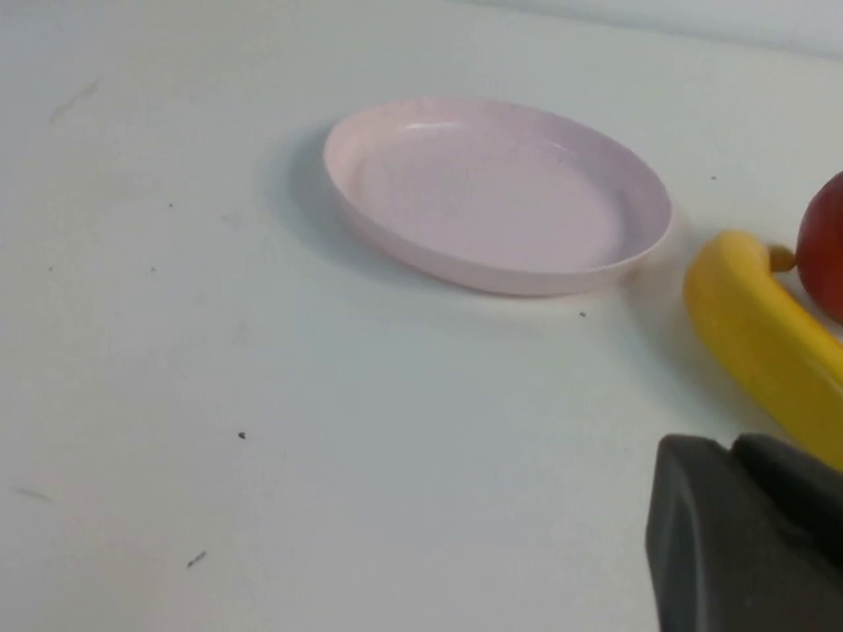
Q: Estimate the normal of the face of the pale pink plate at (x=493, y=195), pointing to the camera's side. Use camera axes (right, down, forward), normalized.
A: [0.12, -0.76, -0.64]
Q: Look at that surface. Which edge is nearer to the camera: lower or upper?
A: lower
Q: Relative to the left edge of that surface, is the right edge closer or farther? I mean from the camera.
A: farther
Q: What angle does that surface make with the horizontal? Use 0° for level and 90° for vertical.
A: 2°
